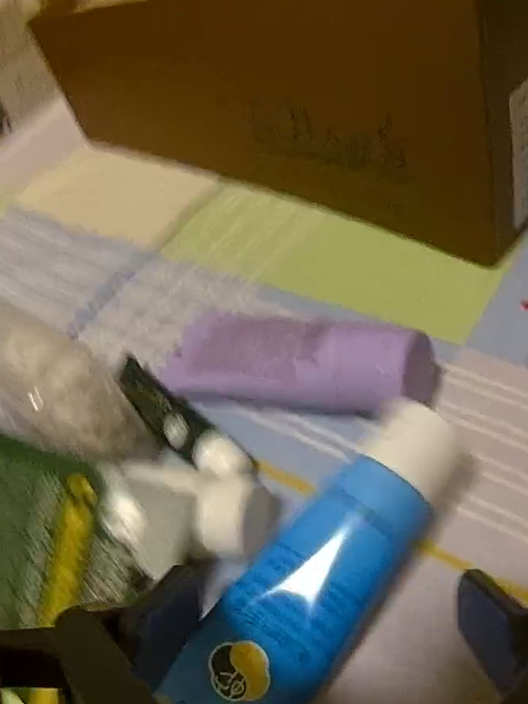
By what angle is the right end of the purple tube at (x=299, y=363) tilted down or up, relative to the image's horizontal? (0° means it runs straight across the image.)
down by 3 degrees
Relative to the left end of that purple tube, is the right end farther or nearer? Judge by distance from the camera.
nearer
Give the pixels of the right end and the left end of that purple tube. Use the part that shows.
(x=439, y=372) and (x=160, y=357)
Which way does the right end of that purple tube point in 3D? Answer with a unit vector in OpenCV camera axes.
[0.77, 0.03, -0.64]
